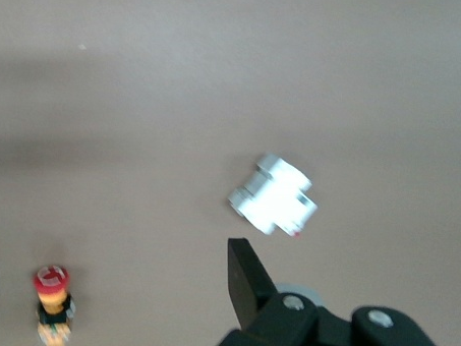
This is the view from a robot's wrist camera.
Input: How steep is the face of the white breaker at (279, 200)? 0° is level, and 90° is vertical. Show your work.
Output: Normal (right, down, forward): (0.29, 0.27, -0.92)
Up: (0.31, 0.27, -0.91)
Result: 1 deg.
